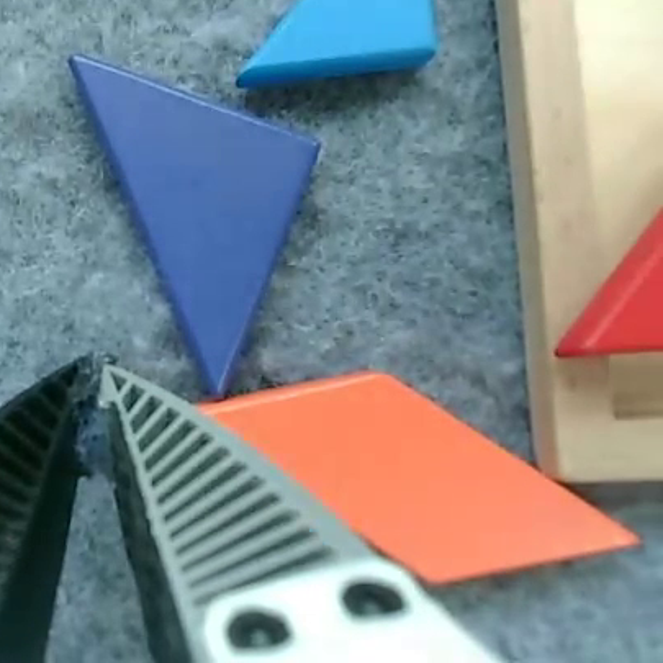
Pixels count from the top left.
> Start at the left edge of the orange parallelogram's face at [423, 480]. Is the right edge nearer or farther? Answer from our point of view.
Farther
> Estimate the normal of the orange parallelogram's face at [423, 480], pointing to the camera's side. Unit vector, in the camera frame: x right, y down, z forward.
x=0.16, y=-0.01, z=-0.99
